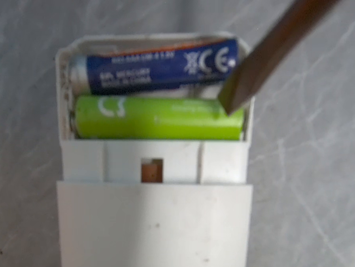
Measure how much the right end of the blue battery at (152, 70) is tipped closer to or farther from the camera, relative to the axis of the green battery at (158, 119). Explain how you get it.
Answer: Ends: right (238, 60); left (69, 79)
Axis, left to right (right, down, forward): (1.00, -0.06, 0.00)
Other ends: right (243, 122); left (74, 116)
Other axis, left to right: (1.00, 0.05, 0.05)
Result: 2 deg closer
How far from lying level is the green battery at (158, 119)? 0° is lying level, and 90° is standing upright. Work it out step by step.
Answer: Ends: left (74, 116); right (243, 122)
Axis, right to left (right, down, forward): (-1.00, -0.05, -0.05)
Up: (-0.18, -0.15, -0.97)
Result: 14 deg
